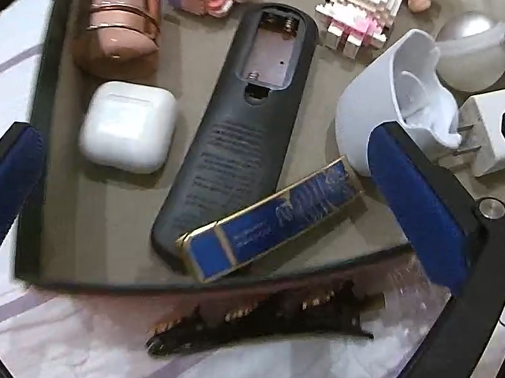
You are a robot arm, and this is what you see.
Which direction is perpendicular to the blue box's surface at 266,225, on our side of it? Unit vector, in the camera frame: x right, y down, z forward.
(0.32, -0.18, -0.93)

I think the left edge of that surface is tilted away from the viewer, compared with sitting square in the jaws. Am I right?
no

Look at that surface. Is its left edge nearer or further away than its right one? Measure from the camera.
nearer

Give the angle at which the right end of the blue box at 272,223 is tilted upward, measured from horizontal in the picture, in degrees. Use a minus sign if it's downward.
28

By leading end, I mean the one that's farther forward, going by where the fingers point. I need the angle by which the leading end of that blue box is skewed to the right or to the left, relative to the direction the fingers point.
64° right

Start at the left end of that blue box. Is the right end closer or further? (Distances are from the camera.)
further

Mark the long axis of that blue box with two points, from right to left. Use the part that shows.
355,174 and 185,264

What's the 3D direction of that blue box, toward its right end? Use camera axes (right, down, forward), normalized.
(0.84, -0.41, 0.36)

